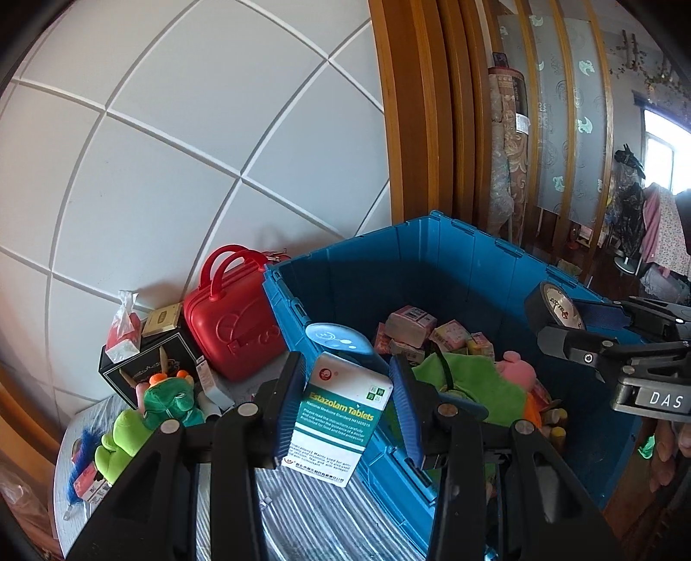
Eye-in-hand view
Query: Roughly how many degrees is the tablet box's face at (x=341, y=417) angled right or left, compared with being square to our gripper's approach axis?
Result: Left by 4°
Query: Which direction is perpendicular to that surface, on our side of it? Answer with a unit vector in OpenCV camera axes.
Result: [-0.05, -0.24, -0.97]
